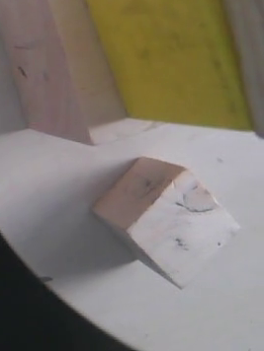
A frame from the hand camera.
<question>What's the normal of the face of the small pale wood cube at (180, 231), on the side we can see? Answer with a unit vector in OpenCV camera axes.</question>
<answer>(0.46, 0.15, -0.87)</answer>
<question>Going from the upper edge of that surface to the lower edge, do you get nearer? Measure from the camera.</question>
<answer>Nope.</answer>
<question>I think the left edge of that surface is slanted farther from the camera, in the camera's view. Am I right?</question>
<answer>Nope.</answer>
